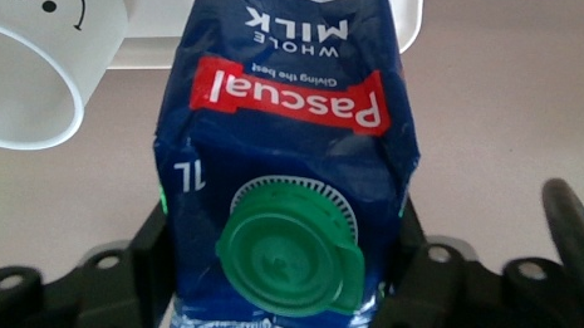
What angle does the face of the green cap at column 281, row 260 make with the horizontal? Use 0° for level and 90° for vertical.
22°

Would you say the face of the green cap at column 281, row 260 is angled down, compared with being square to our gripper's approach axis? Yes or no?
yes

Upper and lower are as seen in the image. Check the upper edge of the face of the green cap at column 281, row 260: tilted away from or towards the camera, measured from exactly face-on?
towards

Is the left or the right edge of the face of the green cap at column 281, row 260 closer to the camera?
right

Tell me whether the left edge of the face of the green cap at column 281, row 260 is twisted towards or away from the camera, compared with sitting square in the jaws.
away

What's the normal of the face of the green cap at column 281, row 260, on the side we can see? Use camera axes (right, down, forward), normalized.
x=-0.21, y=0.51, z=-0.84

